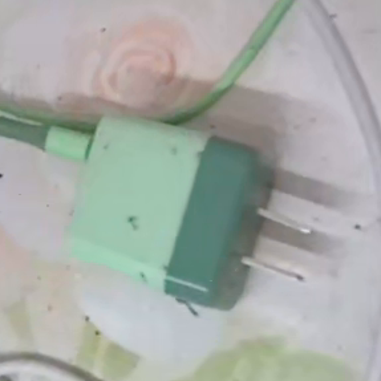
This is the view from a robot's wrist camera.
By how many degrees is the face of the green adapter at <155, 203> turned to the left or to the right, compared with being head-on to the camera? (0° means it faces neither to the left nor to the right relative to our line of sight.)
19° left
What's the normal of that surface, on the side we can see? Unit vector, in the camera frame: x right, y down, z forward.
[-0.29, -0.16, -0.94]
